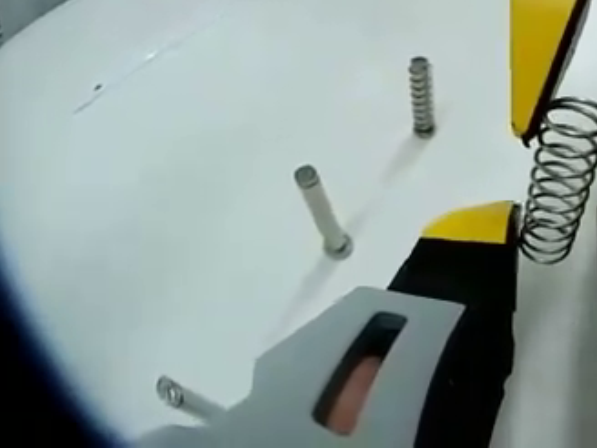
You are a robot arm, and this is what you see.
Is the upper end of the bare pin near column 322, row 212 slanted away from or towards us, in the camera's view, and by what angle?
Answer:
50 deg towards us.
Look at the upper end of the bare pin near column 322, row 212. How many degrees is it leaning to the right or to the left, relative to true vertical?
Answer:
2 deg to the right.
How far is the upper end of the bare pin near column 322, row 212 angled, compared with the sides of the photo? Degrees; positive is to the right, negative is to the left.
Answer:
-24
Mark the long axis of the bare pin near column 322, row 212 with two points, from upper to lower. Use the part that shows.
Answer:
column 302, row 165 and column 344, row 257
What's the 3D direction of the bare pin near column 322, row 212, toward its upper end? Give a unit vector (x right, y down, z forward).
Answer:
[-0.30, -0.58, -0.76]
